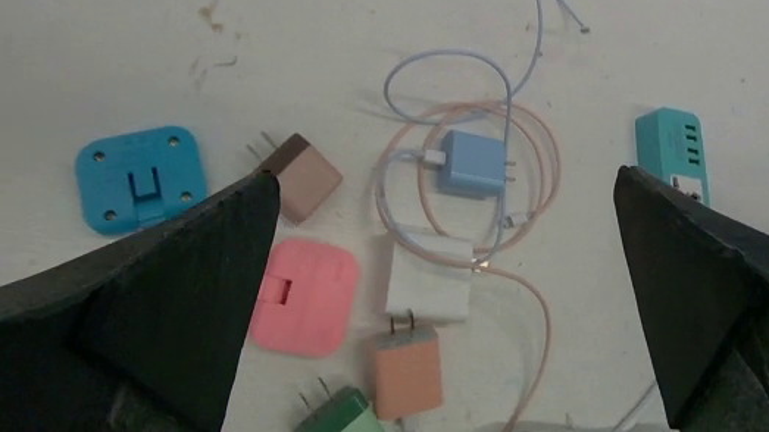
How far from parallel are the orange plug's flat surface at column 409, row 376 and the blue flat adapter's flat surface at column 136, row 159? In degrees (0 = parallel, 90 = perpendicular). 10 deg
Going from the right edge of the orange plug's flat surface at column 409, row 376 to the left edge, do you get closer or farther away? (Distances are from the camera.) Closer
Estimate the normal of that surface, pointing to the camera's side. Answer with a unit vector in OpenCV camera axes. (0.28, 0.04, -0.96)
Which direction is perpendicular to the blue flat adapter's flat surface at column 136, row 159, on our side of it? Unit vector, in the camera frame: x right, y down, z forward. (0.26, -0.14, -0.96)
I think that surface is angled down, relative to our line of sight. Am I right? No
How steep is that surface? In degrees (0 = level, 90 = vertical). 1 deg
